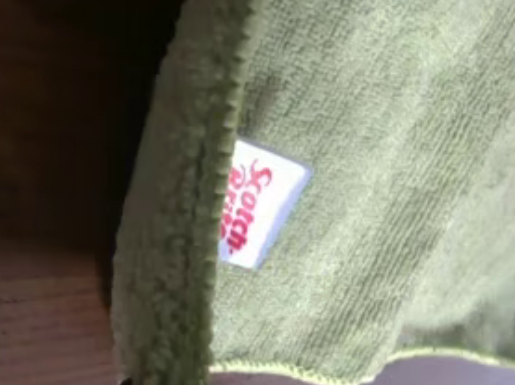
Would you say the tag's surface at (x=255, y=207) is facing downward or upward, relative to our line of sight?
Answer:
Down.
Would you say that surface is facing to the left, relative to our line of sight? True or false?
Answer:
False.
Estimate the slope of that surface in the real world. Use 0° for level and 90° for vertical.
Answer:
4 degrees.
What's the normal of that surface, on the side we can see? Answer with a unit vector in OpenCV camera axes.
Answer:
(0.69, 0.41, -0.60)
